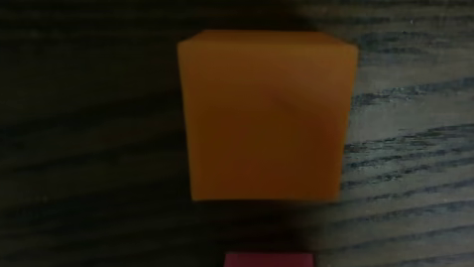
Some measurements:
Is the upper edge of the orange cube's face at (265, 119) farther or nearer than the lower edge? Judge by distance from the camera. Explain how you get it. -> Normal (right, down, forward): (-0.01, 0.35, -0.94)
Result: nearer
